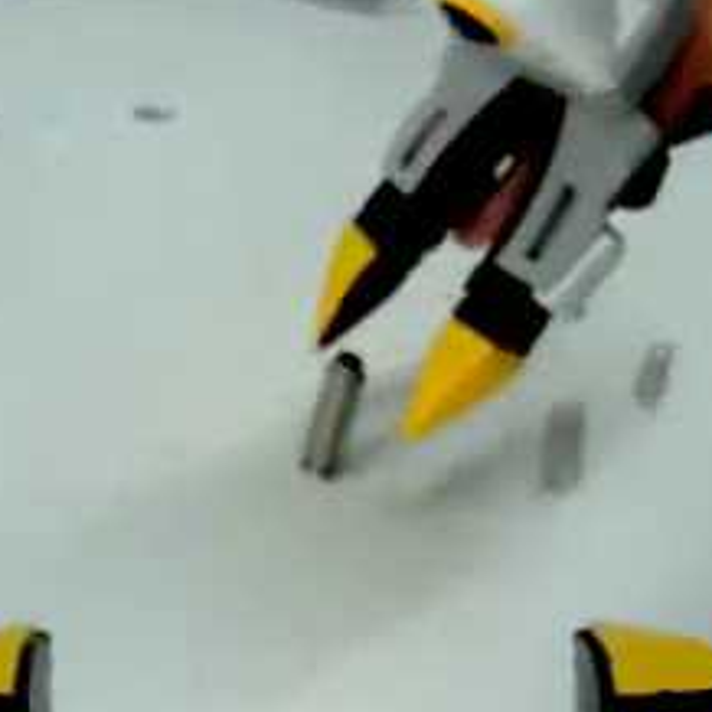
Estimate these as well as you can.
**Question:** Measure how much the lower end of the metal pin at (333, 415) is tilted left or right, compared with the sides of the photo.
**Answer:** 17° left

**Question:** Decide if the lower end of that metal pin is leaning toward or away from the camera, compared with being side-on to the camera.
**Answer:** Away

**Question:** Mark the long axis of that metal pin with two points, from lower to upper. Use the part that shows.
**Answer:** (314, 476) and (351, 353)

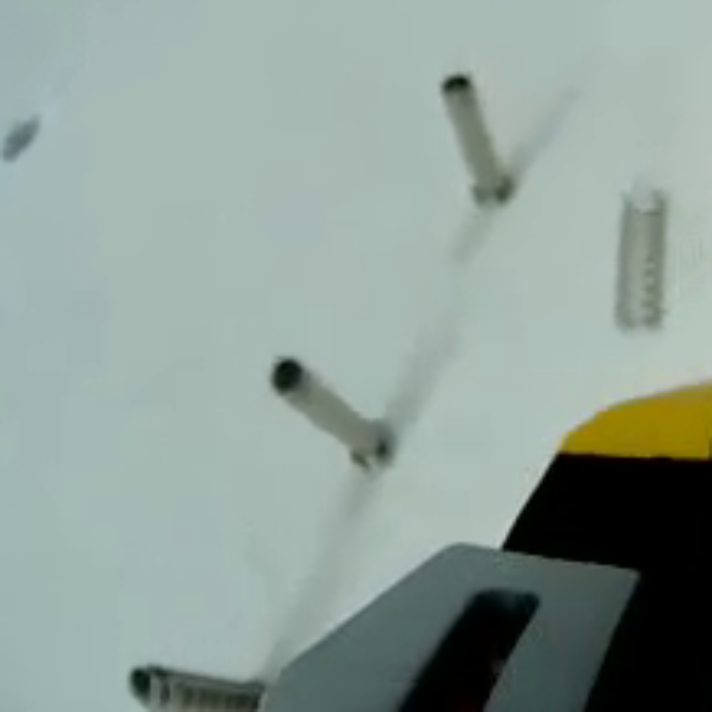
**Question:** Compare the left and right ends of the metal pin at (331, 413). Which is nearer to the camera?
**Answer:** Left

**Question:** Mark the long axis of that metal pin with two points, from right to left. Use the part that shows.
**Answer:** (390, 457) and (274, 366)

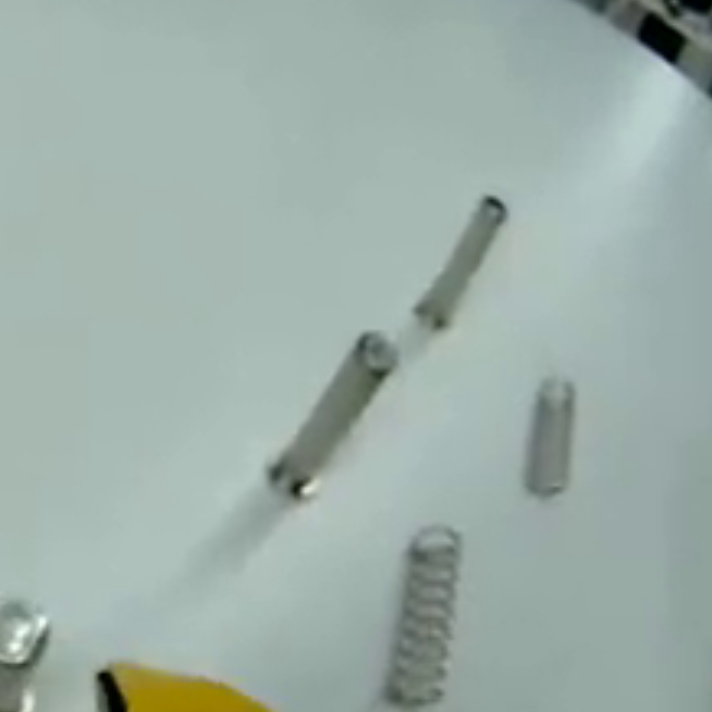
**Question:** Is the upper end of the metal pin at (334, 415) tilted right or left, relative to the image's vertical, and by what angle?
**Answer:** 35° right

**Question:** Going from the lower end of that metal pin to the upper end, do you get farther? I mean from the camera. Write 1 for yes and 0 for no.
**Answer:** 0

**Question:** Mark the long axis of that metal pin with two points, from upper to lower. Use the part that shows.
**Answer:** (386, 337) and (279, 491)

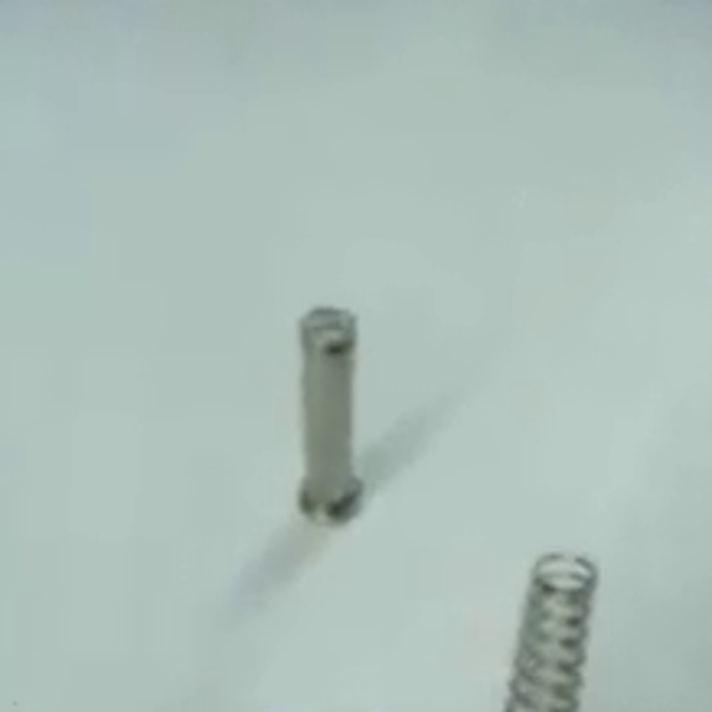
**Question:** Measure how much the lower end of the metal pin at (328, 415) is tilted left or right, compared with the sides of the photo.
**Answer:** 1° right

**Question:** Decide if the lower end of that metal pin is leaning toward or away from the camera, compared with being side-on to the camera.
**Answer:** Away

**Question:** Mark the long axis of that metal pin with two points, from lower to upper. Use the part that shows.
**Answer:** (332, 521) and (328, 308)

